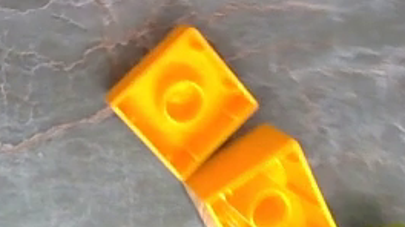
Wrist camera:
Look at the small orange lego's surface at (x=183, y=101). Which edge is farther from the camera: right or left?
right
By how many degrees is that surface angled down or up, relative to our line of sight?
down by 12 deg
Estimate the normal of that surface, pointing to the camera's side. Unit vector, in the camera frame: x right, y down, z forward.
(0.35, 0.21, -0.91)
